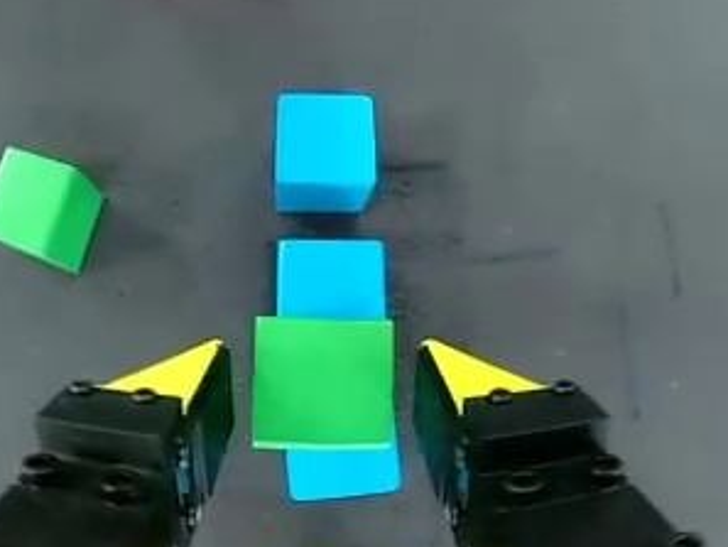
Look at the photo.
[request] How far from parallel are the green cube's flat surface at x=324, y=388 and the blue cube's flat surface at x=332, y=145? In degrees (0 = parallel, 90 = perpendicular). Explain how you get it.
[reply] Normal (right, down, forward): x=0.09, y=-0.18, z=-0.98
Other normal: x=0.12, y=-0.15, z=-0.98
Result: 2 degrees.
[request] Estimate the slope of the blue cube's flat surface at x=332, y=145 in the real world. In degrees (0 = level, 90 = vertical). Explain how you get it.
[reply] Normal (right, down, forward): x=0.12, y=-0.15, z=-0.98
Up: x=0.13, y=-0.16, z=-0.98
Result: 1 degree.
